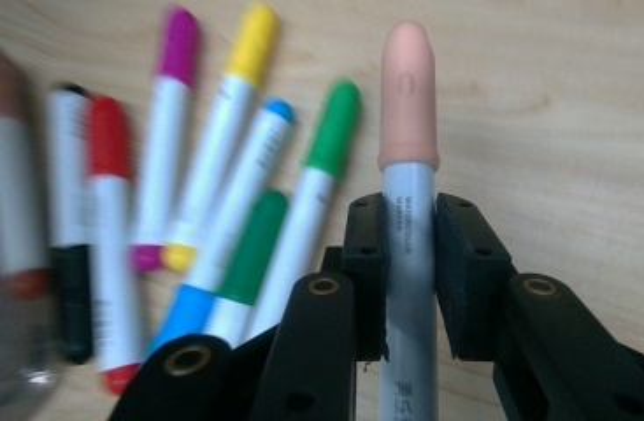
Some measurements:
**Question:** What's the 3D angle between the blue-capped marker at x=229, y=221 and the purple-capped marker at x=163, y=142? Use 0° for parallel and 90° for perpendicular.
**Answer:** 19 degrees.

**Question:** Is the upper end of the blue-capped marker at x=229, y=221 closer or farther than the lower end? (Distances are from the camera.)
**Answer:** Farther.

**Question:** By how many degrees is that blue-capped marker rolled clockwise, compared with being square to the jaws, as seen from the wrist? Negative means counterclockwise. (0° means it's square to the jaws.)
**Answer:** 21

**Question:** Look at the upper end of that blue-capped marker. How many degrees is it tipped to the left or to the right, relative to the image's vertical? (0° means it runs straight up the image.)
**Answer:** 24 degrees right.

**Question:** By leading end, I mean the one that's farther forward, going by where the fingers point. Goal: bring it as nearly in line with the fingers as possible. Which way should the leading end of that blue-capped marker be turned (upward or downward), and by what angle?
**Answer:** Turn it 54 degrees down.

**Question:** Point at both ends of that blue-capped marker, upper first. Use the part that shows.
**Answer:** x=283, y=101 and x=169, y=354

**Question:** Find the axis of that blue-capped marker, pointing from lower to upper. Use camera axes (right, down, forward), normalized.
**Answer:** (0.34, -0.91, 0.26)

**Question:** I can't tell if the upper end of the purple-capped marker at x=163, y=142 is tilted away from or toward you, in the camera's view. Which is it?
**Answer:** Away.

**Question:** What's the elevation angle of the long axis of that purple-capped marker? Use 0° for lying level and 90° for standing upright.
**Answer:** 1 degree.

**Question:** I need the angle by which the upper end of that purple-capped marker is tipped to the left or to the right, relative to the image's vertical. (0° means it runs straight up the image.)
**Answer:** 9 degrees right.

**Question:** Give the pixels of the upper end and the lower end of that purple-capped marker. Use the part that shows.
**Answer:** x=185, y=9 and x=142, y=271

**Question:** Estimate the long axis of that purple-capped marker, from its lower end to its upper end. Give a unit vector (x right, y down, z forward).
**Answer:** (0.02, -0.95, 0.30)

